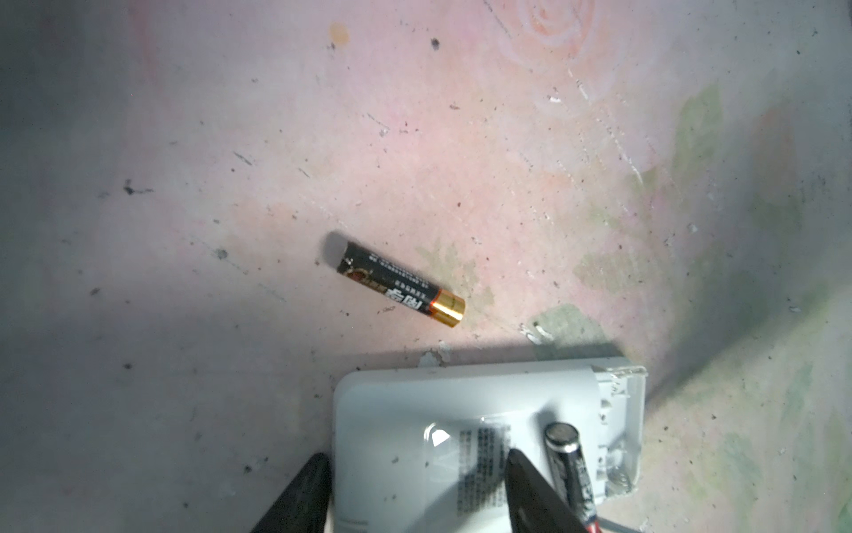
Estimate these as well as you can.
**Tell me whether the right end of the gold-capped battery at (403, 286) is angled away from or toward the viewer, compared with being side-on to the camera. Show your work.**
Ends: right (463, 316); left (342, 255)
Axis, left to right (right, down, forward): [0.86, 0.43, 0.28]
Result: Away from the viewer

